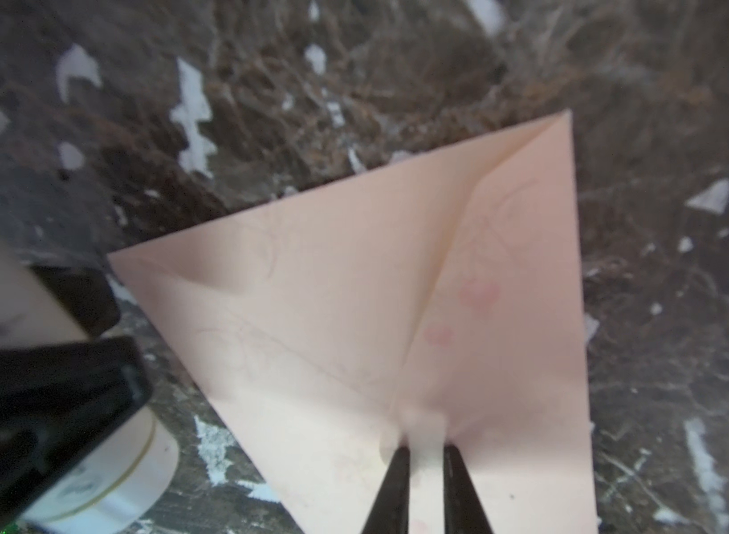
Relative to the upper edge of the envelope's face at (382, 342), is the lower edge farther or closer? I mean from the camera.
Farther
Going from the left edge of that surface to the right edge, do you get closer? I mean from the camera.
Yep
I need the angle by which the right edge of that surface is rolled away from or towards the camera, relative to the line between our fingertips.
7 degrees towards
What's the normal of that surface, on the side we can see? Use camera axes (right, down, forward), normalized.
[-0.29, 0.43, -0.86]
